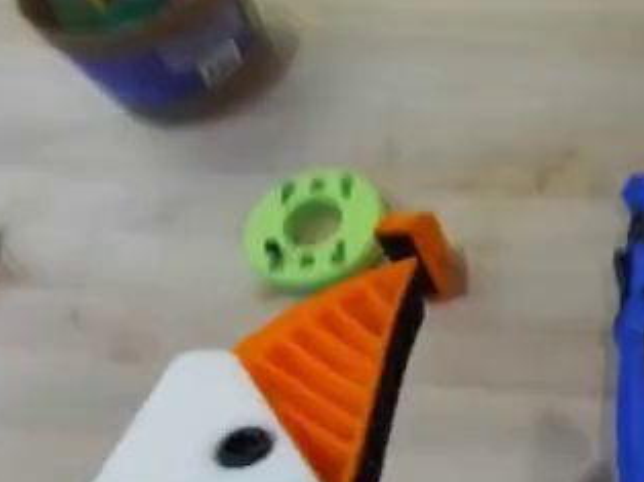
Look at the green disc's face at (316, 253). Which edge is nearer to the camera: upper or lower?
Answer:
the lower edge
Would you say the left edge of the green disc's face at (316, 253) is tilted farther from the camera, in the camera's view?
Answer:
yes
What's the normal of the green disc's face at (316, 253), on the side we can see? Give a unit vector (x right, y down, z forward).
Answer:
x=-0.35, y=-0.52, z=-0.78
